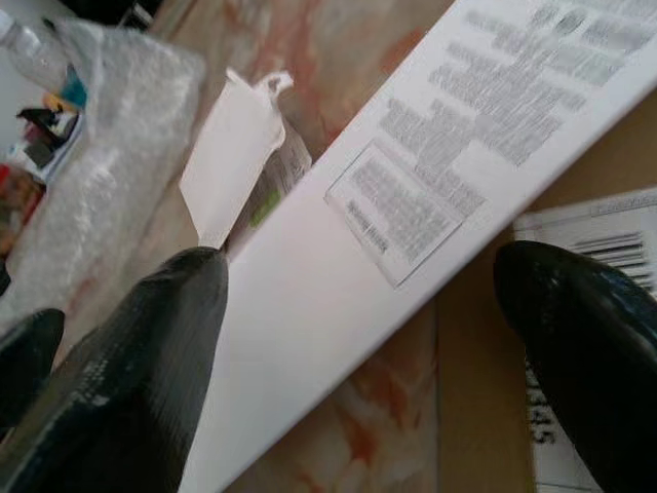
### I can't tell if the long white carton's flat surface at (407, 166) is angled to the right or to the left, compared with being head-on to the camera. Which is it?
left

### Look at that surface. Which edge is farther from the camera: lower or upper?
upper

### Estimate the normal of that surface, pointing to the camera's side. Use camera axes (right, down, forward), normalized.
[-0.67, -0.33, -0.67]

